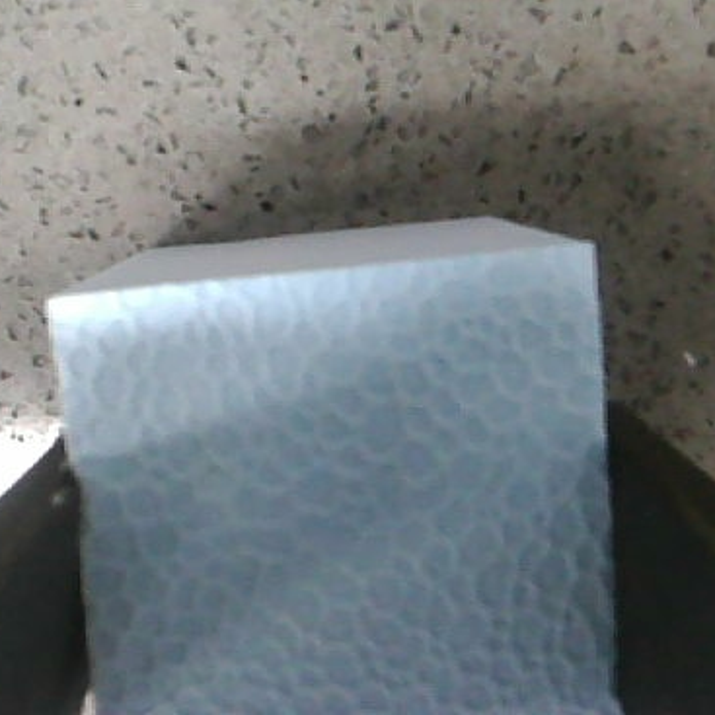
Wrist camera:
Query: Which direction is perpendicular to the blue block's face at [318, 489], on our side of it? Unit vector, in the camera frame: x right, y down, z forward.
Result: (0.07, 0.14, -0.99)
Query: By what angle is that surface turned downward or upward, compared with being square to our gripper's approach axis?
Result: up by 20 deg
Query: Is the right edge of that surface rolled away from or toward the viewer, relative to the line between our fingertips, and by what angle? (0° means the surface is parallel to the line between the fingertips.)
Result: away by 4 deg
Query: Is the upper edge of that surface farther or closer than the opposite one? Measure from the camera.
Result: closer
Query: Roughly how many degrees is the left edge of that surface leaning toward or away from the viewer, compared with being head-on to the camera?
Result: toward by 2 deg
